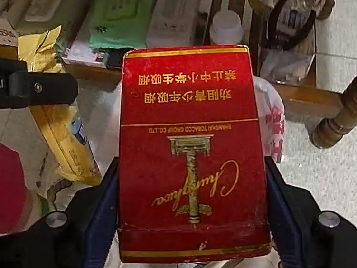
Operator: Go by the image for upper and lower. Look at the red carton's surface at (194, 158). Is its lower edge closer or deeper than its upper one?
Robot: closer
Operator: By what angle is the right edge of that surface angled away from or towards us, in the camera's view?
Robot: towards us by 3 degrees
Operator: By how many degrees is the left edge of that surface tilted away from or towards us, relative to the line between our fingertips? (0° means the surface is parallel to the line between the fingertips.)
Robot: away from us by 3 degrees
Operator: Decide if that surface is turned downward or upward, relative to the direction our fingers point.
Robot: upward
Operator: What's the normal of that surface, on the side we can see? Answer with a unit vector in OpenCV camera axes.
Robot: x=-0.10, y=-0.27, z=-0.96
